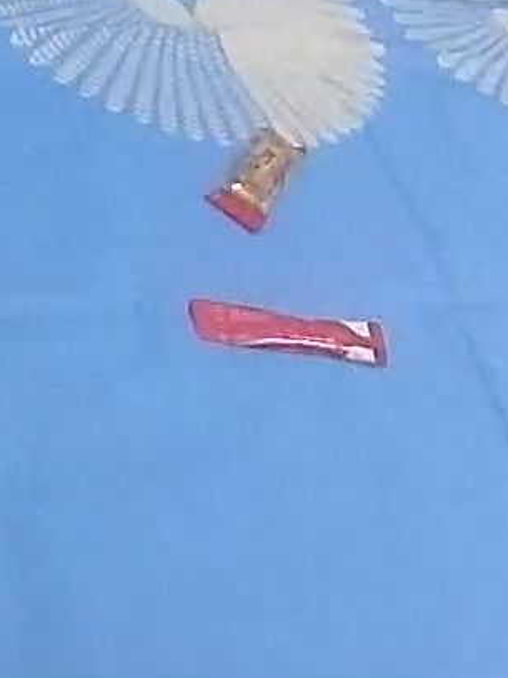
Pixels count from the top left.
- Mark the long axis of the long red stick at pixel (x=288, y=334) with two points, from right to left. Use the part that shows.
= (x=390, y=347) and (x=185, y=321)
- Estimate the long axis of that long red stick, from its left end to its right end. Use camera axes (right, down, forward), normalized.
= [0.93, 0.10, 0.36]
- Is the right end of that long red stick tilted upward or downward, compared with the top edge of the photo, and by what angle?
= 7° down
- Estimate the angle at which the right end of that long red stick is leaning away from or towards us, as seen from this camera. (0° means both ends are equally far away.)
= 23° away
